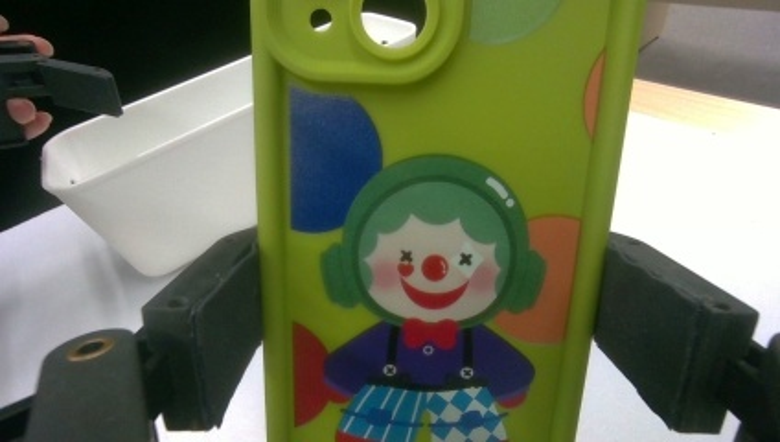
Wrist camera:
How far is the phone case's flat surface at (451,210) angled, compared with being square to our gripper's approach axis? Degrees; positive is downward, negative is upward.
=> -4
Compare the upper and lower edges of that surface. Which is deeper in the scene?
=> The lower edge
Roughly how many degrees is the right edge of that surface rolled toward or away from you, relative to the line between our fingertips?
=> Toward me by 1 degree
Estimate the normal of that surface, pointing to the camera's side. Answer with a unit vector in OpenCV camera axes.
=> [-0.02, 0.24, -0.97]
